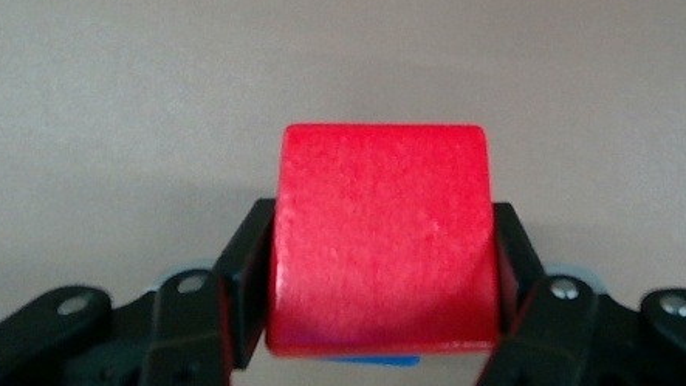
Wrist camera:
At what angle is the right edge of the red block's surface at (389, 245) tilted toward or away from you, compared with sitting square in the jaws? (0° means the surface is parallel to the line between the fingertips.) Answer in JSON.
{"direction": "away", "degrees": 5}

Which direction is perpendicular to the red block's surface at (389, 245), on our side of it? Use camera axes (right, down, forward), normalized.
(-0.04, -0.18, -0.98)

